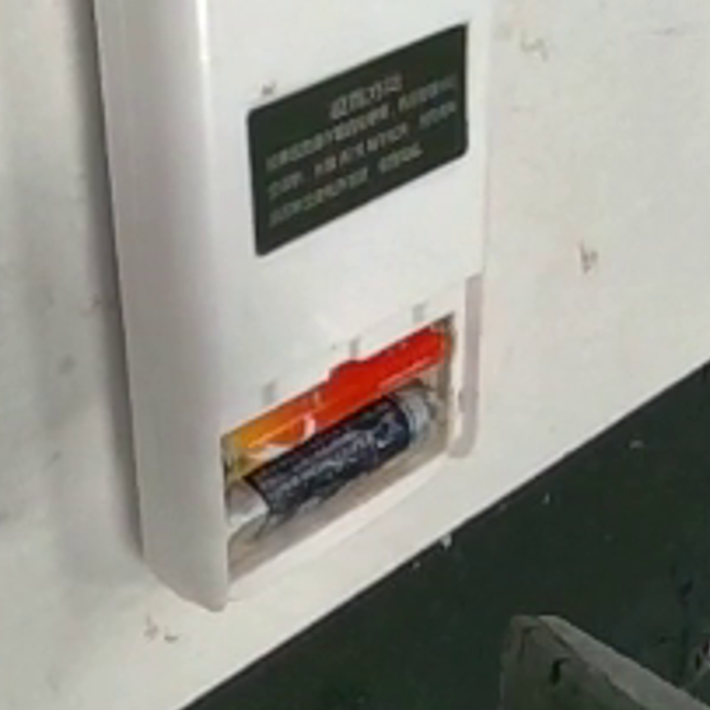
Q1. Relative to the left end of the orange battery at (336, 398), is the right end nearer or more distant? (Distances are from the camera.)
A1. more distant

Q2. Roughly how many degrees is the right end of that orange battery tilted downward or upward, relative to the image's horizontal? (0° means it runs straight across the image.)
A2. up by 29°

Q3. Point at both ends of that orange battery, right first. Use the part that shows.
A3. (452, 335) and (223, 460)

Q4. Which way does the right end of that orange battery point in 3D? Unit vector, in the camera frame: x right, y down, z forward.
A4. [0.65, -0.34, 0.68]

